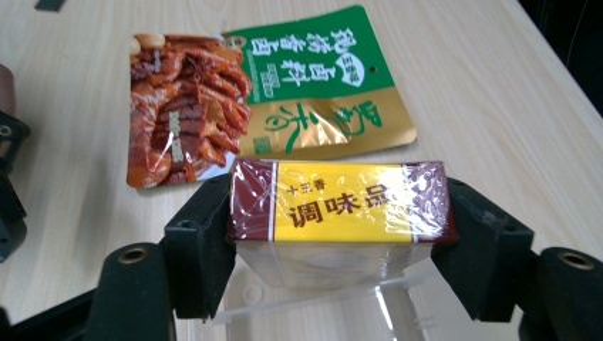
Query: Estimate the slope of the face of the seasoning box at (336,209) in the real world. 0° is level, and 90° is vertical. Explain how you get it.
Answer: Normal (right, down, forward): [0.02, -0.30, -0.95]
Up: [0.08, -0.45, -0.89]
Result: 10°
